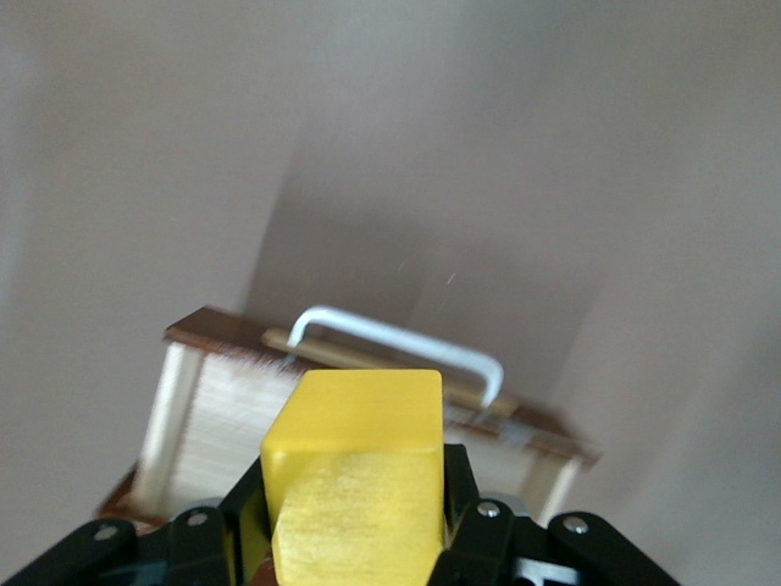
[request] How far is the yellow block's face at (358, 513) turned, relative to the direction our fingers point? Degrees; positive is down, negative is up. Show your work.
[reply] Normal (right, down, forward): x=-0.06, y=0.12, z=-0.99
Fingers: x=0.00, y=-0.11, z=0.99
Result: 1
